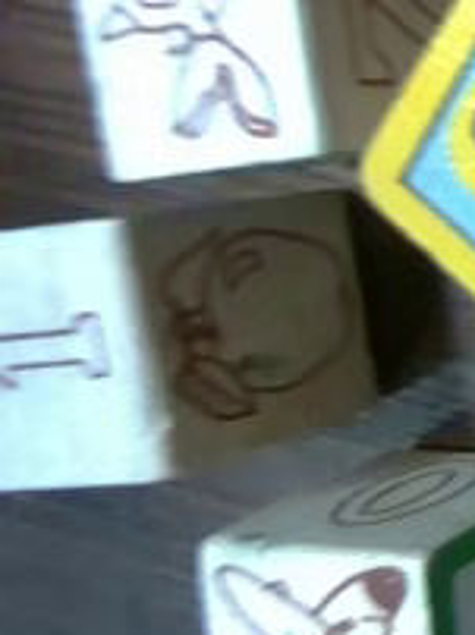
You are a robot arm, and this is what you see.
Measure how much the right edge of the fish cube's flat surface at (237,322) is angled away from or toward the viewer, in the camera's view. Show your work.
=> Normal (right, down, forward): [0.62, -0.04, -0.79]
Result: Away from the viewer by 38°.
